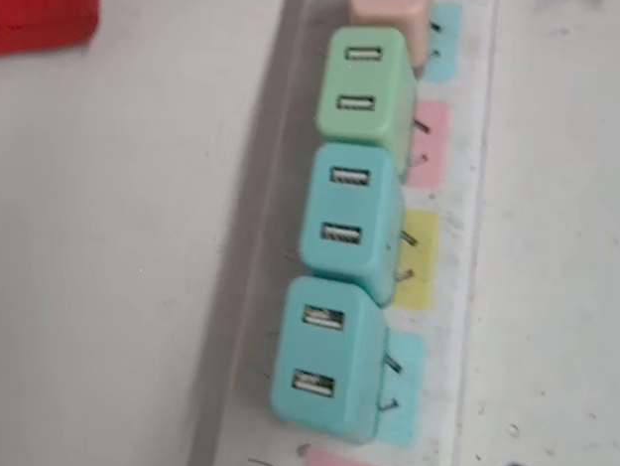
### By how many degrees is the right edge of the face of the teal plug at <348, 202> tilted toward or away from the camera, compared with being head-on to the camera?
Toward by 6 degrees.

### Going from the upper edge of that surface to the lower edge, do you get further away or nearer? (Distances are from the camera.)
Nearer.

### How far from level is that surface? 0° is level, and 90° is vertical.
5 degrees.

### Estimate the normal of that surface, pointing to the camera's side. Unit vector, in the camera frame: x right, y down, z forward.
[-0.15, -0.33, -0.93]

